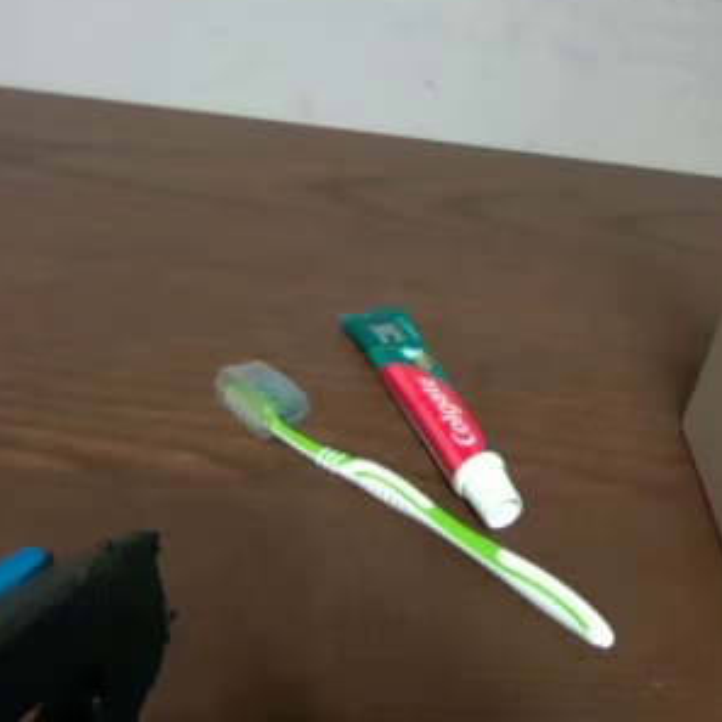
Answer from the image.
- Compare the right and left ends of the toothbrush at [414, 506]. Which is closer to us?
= right
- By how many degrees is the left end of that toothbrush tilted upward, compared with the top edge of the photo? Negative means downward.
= 33
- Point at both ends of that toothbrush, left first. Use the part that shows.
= [216, 377] and [616, 636]
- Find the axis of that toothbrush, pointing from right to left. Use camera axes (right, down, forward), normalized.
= [-0.75, -0.45, 0.48]
